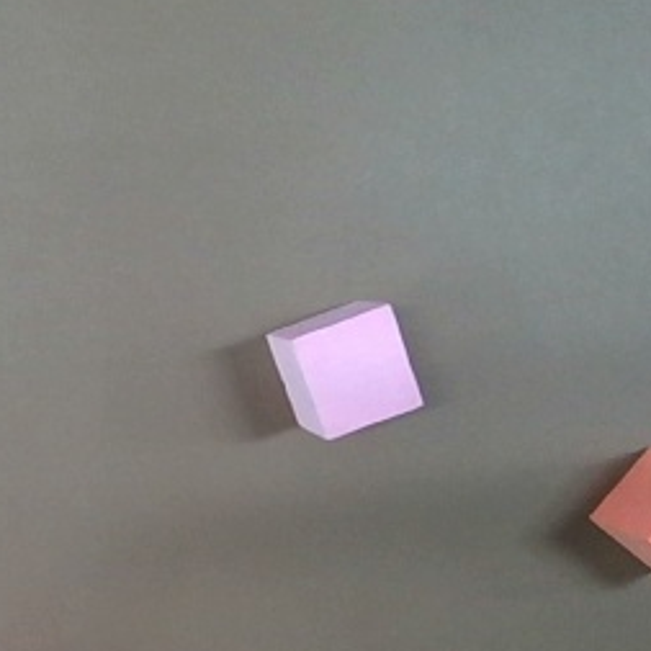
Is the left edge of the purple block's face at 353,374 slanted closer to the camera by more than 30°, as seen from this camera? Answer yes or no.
no
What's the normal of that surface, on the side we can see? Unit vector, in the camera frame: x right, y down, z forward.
[0.28, 0.04, -0.96]
